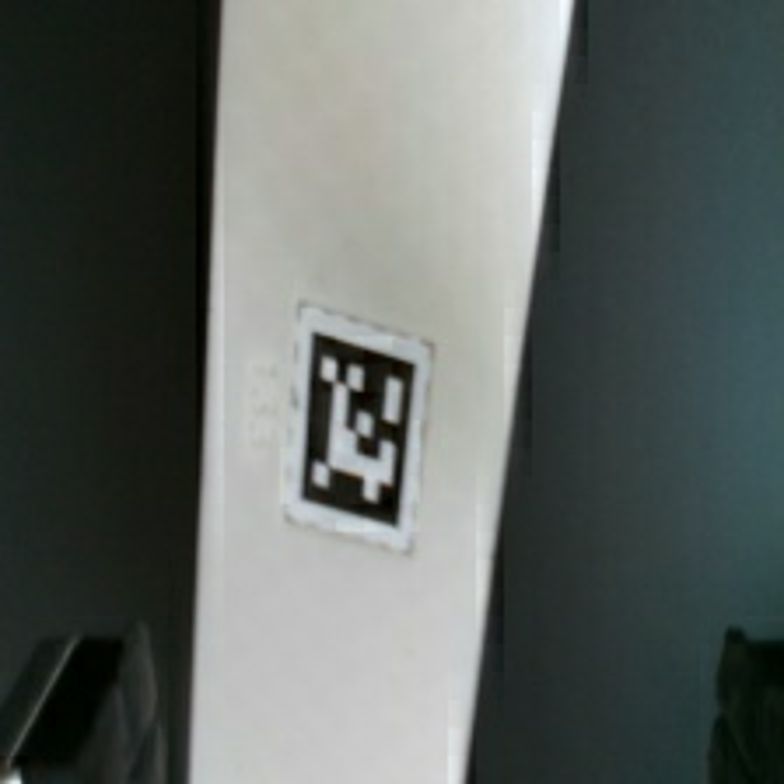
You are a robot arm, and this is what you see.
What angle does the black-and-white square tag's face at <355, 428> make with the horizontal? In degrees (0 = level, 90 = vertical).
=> 2°
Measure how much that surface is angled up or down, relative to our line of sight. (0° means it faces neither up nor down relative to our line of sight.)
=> down by 18°
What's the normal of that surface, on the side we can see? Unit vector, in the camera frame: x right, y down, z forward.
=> [0.02, 0.28, -0.96]
